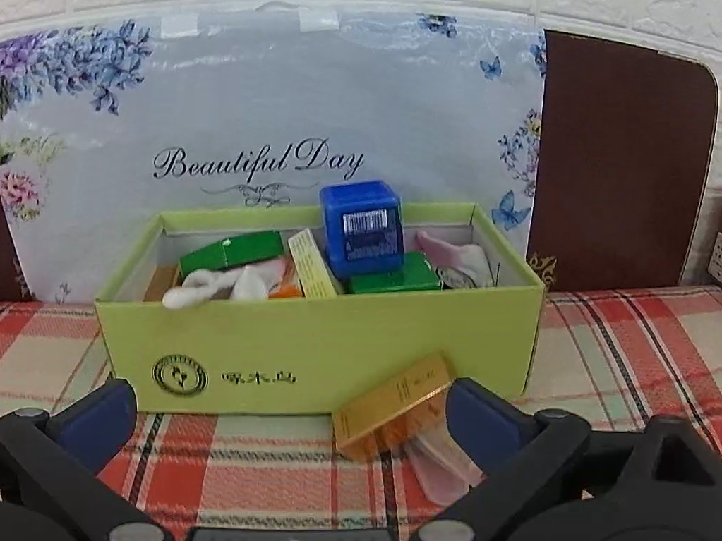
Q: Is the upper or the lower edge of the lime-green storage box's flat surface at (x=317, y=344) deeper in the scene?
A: The lower edge.
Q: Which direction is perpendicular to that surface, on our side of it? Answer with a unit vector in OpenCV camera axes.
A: [0.09, 0.48, -0.87]
